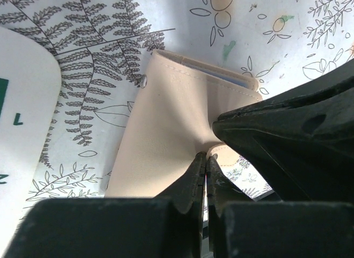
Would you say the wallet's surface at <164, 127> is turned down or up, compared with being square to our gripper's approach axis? up
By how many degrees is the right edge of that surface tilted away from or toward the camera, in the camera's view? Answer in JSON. {"direction": "away", "degrees": 5}
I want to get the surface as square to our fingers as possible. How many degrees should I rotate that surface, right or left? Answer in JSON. {"turn": "left", "degrees": 14}
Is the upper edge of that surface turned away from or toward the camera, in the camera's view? toward
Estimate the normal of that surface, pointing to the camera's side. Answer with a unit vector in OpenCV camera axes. (0.12, 0.49, -0.86)
